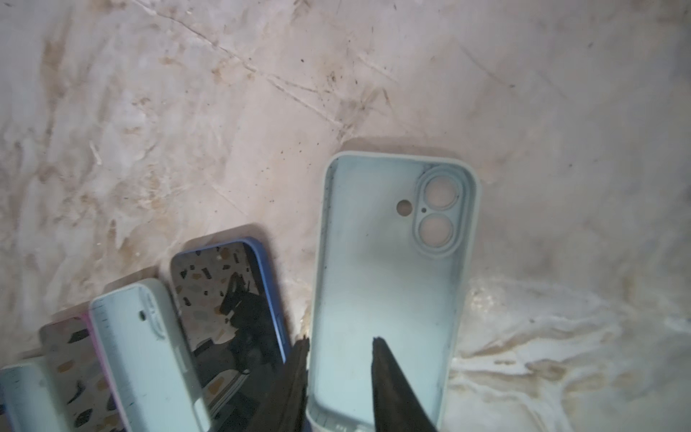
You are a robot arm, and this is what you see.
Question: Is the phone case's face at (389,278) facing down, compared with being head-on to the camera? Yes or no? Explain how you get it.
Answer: Normal (right, down, forward): [-0.24, 0.12, -0.96]
Result: Yes.

